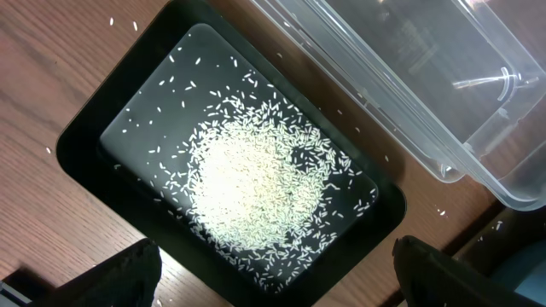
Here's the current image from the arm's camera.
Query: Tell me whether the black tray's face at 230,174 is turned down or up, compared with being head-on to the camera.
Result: Down
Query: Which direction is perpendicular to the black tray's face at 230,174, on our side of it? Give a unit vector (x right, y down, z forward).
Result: x=0.01, y=0.18, z=-0.98
